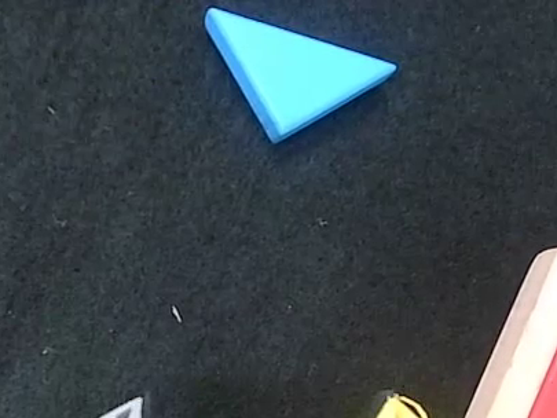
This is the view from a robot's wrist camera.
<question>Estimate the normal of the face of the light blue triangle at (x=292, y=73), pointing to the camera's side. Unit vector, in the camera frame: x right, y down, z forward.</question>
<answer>x=0.27, y=-0.22, z=-0.94</answer>
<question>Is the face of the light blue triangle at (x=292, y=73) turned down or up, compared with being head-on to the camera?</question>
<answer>up</answer>
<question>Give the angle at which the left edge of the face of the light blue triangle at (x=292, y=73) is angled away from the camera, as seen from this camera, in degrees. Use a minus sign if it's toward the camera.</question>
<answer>-18</answer>
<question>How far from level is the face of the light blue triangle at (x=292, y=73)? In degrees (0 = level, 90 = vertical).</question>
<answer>1 degree</answer>
